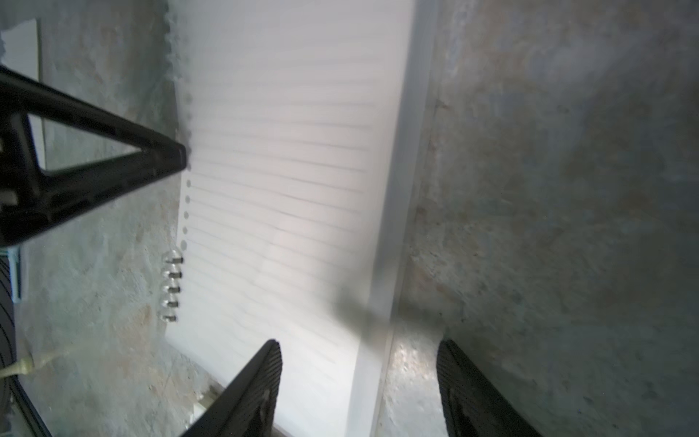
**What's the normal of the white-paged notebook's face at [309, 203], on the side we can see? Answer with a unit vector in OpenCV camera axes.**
(-0.46, 0.09, -0.89)

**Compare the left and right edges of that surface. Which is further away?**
Left

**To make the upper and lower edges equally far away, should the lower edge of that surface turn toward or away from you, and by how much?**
Turn it toward me by 3 deg

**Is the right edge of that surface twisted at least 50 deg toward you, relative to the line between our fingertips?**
No

